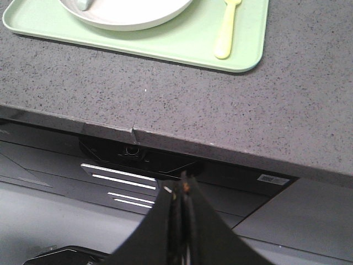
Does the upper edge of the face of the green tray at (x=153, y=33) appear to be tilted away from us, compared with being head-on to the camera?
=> Yes.
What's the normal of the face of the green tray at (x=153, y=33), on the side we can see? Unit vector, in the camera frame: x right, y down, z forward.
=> [-0.01, -0.44, -0.90]
